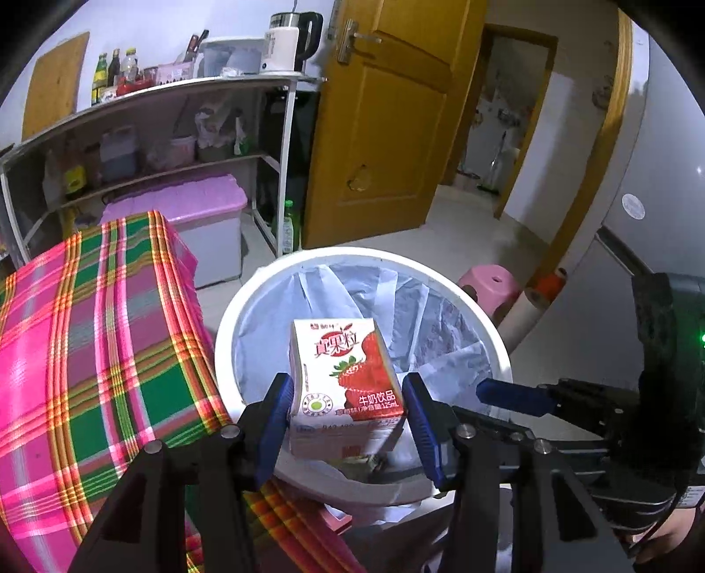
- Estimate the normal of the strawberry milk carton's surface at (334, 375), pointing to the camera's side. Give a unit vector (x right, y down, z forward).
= [0.08, -0.83, -0.55]
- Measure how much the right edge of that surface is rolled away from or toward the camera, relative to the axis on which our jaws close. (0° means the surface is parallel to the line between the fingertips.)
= 3° away.
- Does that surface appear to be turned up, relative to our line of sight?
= Yes.
